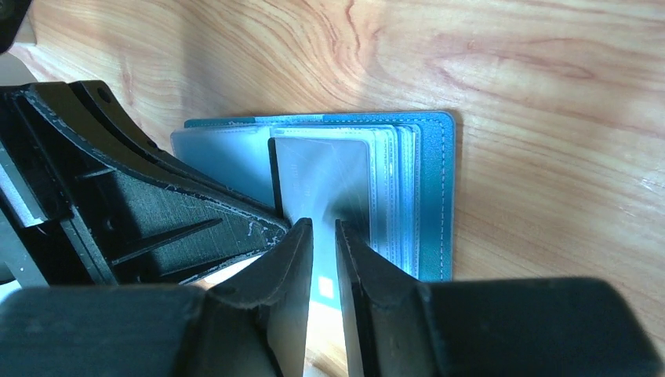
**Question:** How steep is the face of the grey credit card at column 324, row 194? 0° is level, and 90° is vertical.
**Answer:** 3°

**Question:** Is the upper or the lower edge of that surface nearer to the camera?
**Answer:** Upper

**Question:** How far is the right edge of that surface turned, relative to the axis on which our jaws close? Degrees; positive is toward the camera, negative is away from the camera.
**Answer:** 33

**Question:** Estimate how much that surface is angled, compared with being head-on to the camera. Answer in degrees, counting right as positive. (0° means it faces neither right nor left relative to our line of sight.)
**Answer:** -36

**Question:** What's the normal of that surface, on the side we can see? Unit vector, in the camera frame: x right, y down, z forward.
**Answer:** (-0.54, 0.29, -0.79)

